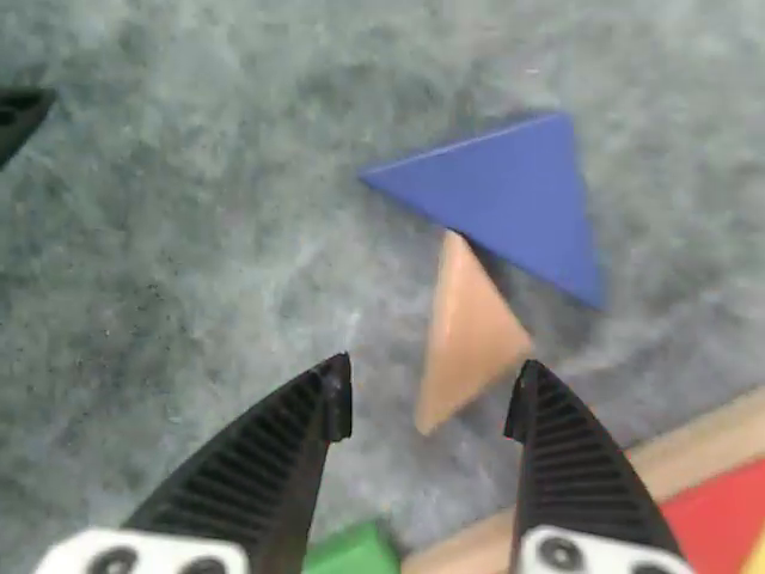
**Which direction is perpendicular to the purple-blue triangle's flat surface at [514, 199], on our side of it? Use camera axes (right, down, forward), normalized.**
[-0.02, 0.23, -0.97]

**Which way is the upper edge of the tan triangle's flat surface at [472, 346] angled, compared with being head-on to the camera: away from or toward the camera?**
toward

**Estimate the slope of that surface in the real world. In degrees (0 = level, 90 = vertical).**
2°

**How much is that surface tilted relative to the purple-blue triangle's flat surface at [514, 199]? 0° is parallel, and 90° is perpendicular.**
4°

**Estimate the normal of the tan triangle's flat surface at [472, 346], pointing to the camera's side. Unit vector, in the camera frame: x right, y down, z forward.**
[0.05, 0.20, -0.98]

